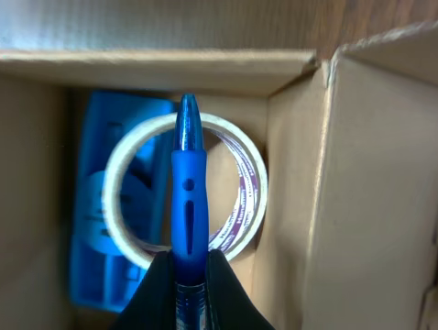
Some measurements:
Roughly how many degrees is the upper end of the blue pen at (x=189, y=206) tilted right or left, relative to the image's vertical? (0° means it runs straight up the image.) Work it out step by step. Ends: upper (x=188, y=94); lower (x=191, y=328)
Result: 1 degree left
